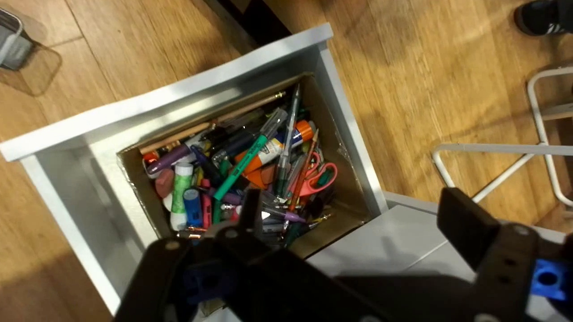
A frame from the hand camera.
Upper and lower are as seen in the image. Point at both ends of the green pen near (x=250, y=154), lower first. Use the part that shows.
(x=216, y=199) and (x=284, y=110)
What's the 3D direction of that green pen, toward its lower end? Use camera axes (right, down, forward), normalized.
x=-0.57, y=0.78, z=-0.24
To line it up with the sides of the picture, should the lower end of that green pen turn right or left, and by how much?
turn it 38 degrees right
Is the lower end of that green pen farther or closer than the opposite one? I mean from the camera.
closer
